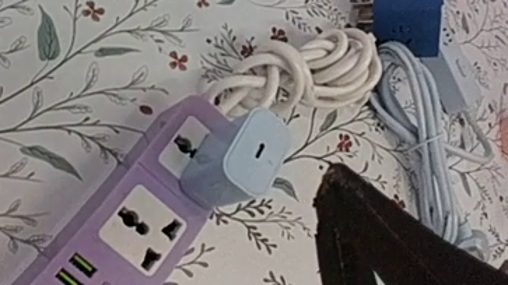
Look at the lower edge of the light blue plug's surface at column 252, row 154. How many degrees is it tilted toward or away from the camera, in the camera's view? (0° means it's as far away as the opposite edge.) Toward by 16 degrees
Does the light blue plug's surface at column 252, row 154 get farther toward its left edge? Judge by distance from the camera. No
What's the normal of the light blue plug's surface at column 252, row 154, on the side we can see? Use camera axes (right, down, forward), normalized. x=0.58, y=-0.24, z=-0.77
